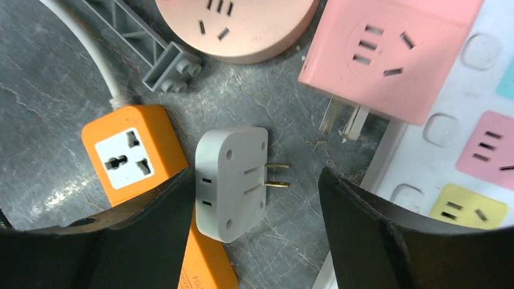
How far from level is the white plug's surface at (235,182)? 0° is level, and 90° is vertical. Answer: 74°
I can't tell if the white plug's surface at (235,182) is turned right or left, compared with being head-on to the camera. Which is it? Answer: right
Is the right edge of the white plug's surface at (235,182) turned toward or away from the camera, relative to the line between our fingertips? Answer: away
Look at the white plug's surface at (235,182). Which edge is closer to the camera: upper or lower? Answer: upper
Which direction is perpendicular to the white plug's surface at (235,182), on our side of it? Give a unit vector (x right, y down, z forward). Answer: x=0.89, y=0.08, z=-0.44
